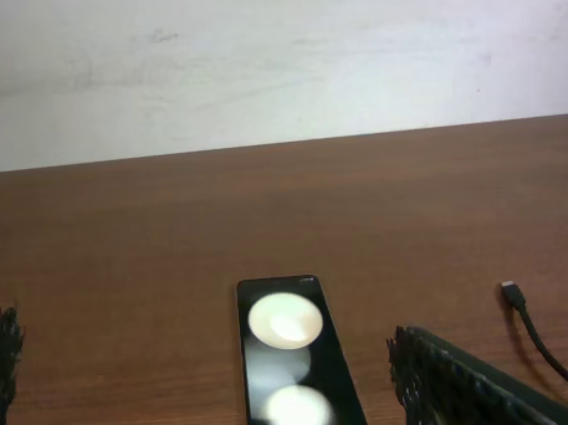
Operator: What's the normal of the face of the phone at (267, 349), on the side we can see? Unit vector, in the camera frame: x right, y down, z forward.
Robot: (0.00, -0.84, -0.54)
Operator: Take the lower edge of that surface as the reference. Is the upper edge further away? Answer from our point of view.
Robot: Yep.
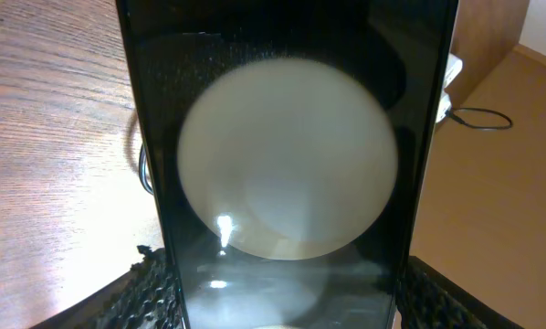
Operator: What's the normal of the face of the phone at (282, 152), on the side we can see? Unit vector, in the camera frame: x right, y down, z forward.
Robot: (-0.04, 0.35, -0.94)
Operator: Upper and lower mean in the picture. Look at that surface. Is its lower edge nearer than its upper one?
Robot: Nope.
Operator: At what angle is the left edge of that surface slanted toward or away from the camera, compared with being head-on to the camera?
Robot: Away by 1°.
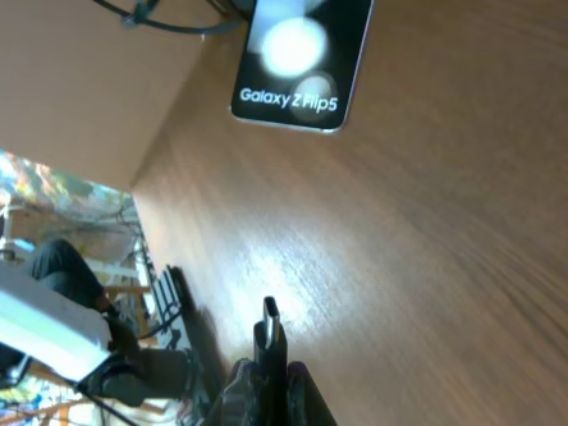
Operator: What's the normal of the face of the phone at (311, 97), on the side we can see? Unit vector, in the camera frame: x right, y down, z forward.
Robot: (-0.34, -0.09, -0.93)
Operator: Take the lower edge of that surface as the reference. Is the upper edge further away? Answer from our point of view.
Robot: Yep.
